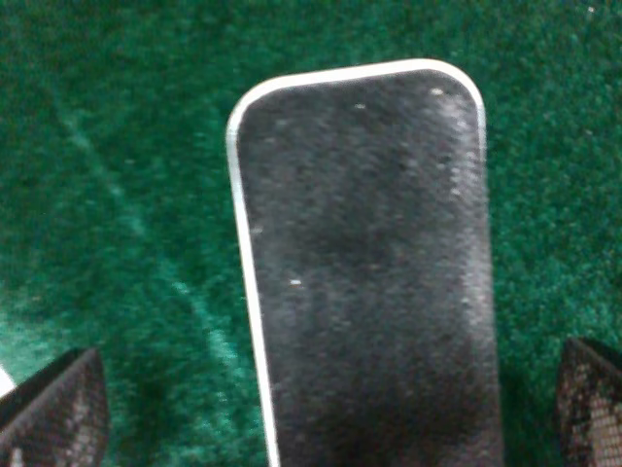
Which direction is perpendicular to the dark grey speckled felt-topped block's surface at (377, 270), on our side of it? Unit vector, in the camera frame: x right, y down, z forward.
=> (-0.01, 0.18, -0.98)
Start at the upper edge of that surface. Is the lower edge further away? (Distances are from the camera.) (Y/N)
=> Y
